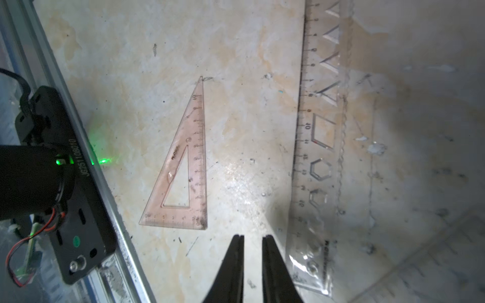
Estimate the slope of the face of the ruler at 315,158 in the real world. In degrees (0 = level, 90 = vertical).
0 degrees

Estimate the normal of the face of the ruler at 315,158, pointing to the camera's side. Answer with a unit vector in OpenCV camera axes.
(-0.33, -0.01, -0.94)

